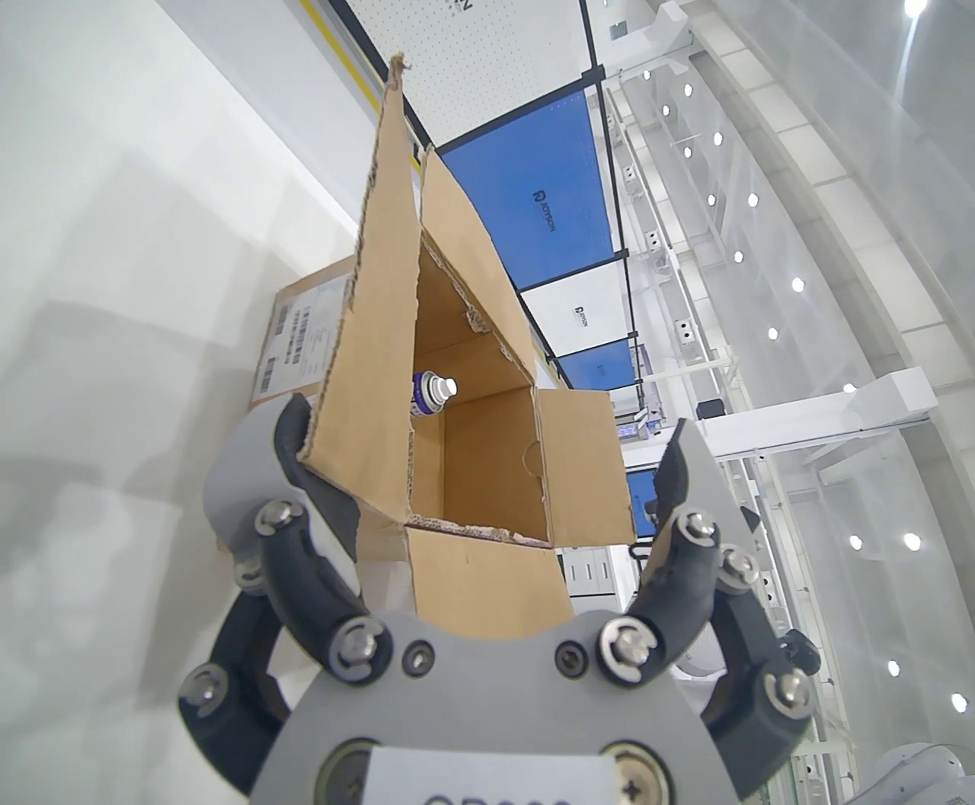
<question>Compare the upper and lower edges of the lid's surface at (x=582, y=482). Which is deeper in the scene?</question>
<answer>The upper edge.</answer>
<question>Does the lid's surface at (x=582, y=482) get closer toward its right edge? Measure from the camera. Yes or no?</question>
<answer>No.</answer>
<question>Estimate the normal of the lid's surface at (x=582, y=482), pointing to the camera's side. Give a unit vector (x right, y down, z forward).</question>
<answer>(0.21, -0.43, -0.88)</answer>
